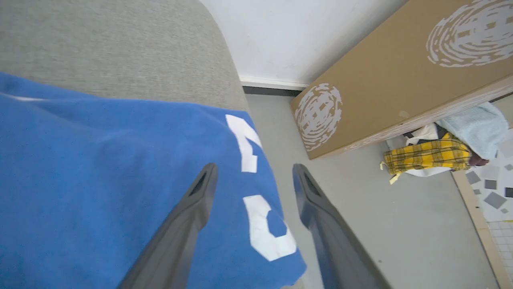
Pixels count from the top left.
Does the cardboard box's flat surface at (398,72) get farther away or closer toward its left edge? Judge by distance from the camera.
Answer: Farther away.
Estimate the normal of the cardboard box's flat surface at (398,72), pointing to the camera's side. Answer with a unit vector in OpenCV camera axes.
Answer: [-0.86, 0.14, -0.49]
